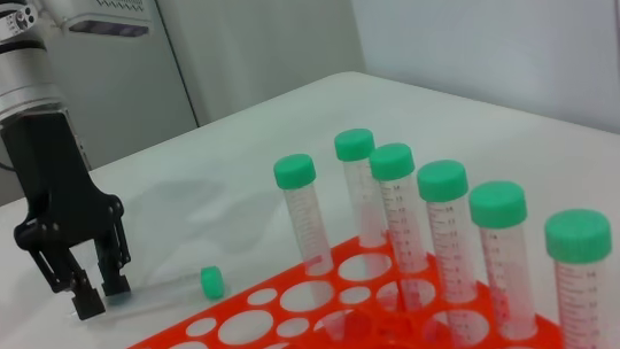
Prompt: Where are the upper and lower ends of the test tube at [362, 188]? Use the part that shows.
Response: [349, 130] and [375, 247]

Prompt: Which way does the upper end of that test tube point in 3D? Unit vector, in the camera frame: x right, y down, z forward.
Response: (-0.22, -0.81, -0.54)

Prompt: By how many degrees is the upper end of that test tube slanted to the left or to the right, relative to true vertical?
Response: 1° to the left

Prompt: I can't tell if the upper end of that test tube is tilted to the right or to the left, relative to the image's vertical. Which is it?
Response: to the left

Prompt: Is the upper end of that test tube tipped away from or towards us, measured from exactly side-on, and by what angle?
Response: 35° towards us

